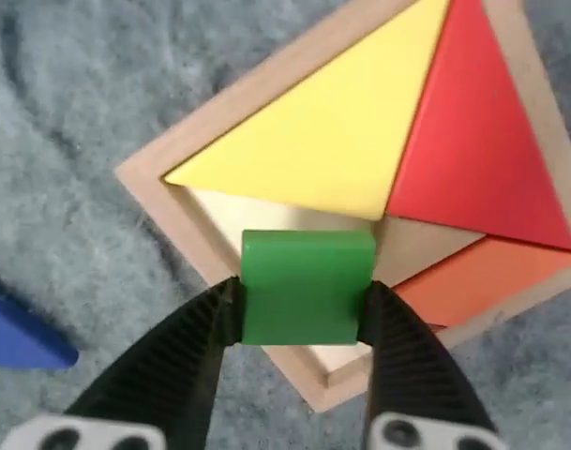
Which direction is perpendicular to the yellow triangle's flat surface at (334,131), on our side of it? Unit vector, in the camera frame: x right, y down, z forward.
(0.05, 0.39, -0.92)

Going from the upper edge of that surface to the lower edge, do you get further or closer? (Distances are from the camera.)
Further

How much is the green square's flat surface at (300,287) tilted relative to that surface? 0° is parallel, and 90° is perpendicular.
1°

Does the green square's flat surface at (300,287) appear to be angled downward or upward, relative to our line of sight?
Downward

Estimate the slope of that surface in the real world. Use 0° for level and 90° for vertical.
1°

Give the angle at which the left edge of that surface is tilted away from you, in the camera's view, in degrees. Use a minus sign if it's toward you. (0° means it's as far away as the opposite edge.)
-7

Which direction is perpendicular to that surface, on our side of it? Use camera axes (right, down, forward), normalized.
(0.07, 0.39, -0.92)

